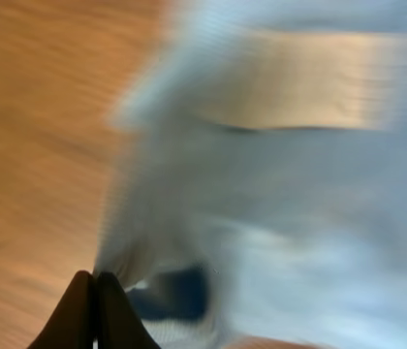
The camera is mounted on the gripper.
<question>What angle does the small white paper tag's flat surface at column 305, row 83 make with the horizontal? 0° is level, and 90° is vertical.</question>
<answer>5 degrees</answer>
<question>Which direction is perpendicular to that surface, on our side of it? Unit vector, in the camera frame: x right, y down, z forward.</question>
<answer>[-0.08, 0.07, -0.99]</answer>
